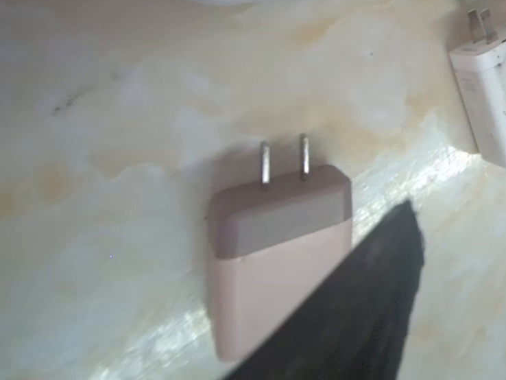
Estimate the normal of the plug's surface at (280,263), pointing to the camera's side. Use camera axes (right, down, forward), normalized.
x=0.17, y=0.28, z=-0.94

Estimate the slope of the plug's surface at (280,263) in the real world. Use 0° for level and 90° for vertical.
2 degrees

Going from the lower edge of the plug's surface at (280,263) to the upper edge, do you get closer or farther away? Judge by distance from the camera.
closer

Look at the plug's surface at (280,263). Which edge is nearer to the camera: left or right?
left

